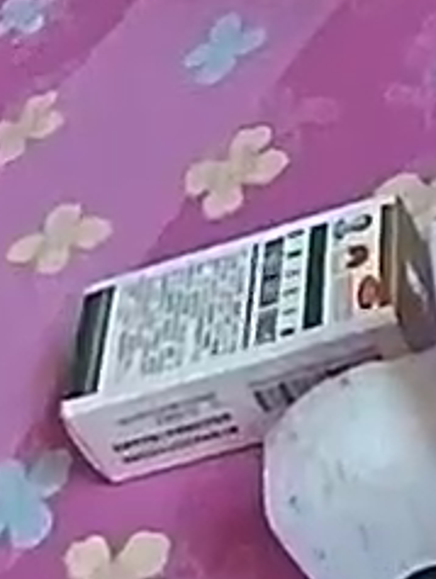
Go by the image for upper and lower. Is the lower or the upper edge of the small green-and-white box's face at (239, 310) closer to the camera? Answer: the lower edge
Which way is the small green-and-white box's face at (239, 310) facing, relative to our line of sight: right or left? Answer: left
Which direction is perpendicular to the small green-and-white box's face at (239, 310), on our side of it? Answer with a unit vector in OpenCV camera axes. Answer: x=-0.45, y=-0.69, z=-0.56
